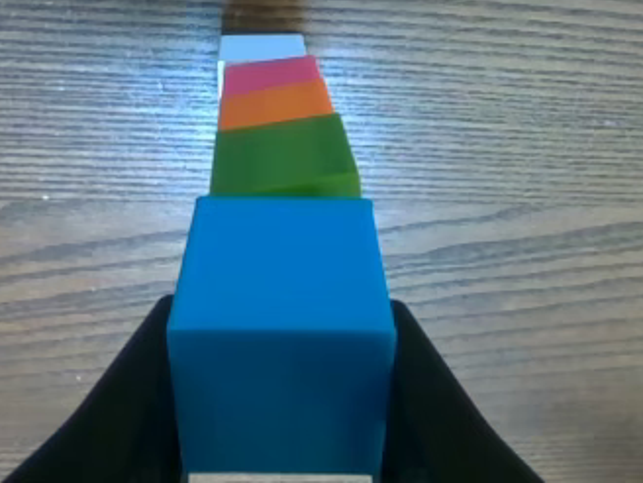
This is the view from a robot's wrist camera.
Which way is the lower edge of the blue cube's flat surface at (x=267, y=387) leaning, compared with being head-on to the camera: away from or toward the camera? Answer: away
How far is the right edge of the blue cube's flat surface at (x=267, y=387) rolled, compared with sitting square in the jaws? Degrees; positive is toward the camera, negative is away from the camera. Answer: 0
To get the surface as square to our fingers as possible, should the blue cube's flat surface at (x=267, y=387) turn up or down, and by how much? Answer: turn it down by 8 deg
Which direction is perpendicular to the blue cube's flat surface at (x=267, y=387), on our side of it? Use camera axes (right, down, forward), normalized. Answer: (0.04, 0.50, -0.87)
